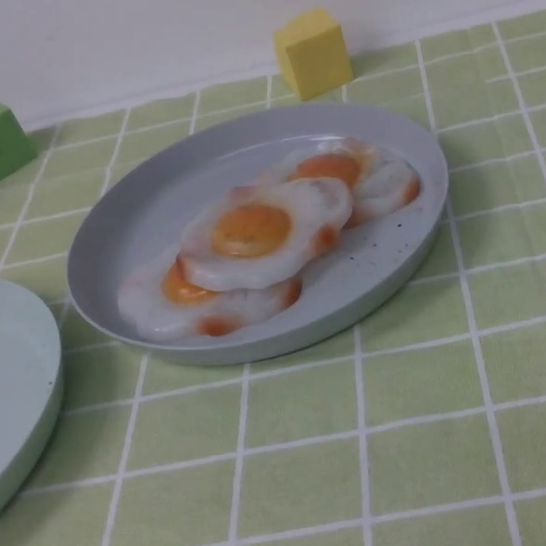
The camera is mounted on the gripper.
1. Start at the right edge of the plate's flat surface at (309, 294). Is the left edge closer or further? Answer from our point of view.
Further
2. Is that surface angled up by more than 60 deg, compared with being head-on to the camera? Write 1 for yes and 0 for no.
0
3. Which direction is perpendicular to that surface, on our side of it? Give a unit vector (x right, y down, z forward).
(-0.26, -0.73, -0.64)
